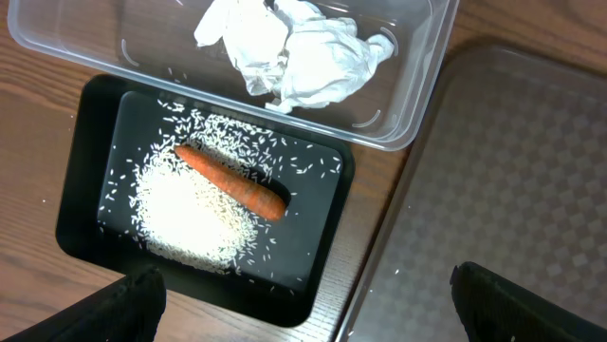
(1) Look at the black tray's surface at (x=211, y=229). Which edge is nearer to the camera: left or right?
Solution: right
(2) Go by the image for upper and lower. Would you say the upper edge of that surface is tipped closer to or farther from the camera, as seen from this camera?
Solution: closer
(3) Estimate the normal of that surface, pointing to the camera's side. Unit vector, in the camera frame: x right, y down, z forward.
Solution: [-0.10, 0.08, -0.99]
